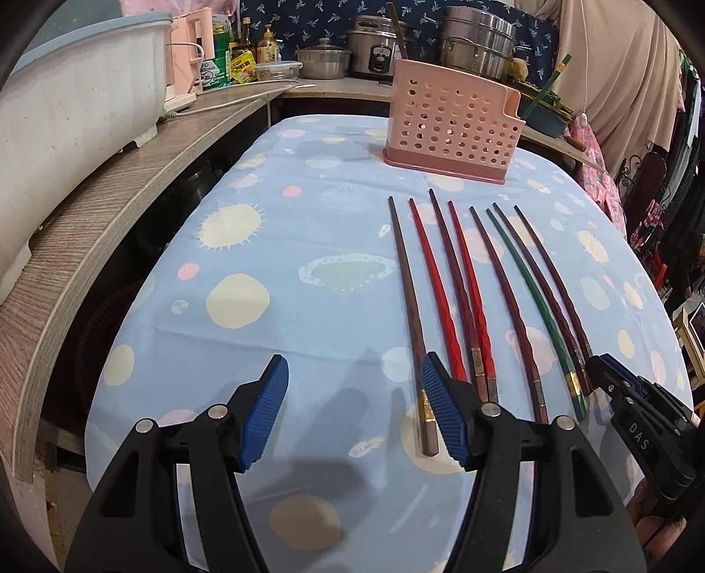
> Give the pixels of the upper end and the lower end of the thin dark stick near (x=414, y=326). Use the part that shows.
(x=390, y=196) and (x=428, y=456)
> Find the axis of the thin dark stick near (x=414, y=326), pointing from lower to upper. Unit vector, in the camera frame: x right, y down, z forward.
(0.00, -0.77, 0.64)
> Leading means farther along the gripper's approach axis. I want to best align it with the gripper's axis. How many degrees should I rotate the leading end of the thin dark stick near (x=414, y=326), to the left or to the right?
0°
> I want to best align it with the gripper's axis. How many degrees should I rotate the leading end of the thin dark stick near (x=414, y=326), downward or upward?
turn it downward by 35°
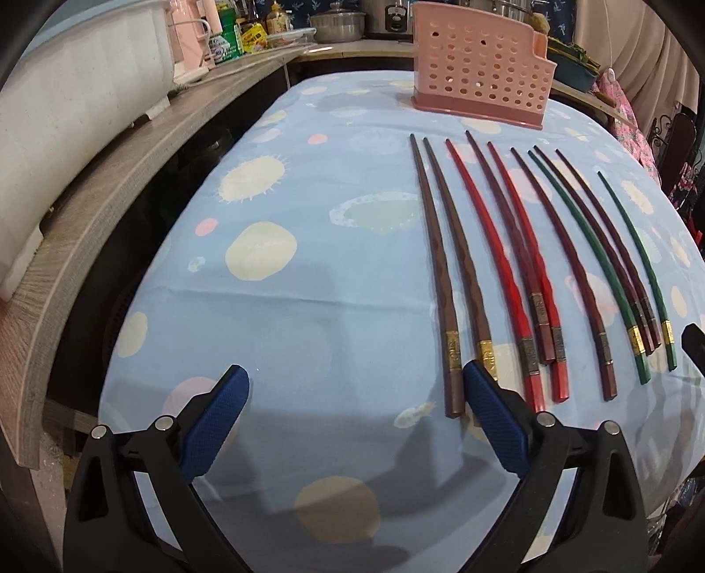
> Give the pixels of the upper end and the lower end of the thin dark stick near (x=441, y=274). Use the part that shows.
(x=411, y=134) and (x=454, y=417)
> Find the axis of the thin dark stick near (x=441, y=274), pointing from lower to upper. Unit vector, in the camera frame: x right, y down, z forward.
(0.06, -0.85, 0.53)
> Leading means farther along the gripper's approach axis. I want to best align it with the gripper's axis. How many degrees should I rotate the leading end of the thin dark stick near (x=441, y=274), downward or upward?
turn it downward by 42°
